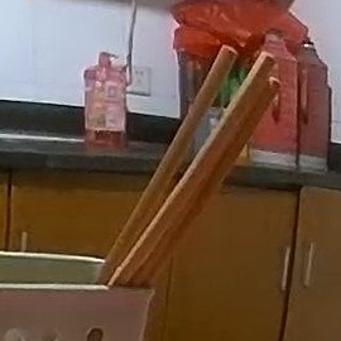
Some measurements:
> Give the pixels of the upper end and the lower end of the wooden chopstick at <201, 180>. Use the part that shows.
<277, 64> and <120, 294>
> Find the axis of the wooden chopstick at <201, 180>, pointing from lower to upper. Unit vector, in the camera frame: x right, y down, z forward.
(0.58, -0.80, -0.13)
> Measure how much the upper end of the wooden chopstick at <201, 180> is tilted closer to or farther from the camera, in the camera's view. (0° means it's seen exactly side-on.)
7° closer
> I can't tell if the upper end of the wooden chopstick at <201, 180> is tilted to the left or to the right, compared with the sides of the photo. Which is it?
right
